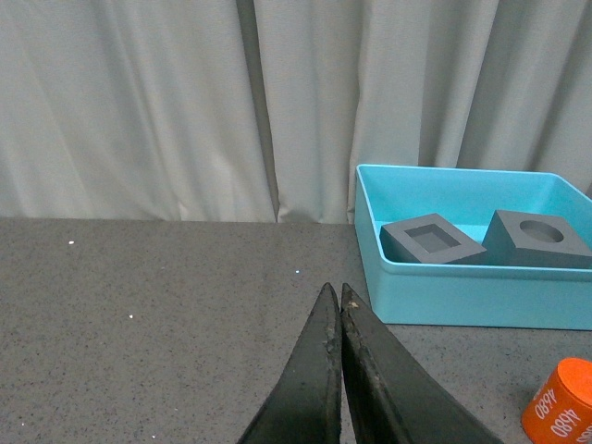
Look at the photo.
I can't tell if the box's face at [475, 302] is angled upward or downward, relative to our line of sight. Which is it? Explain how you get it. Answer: Normal (right, down, forward): x=-0.03, y=0.63, z=-0.77
Result: downward
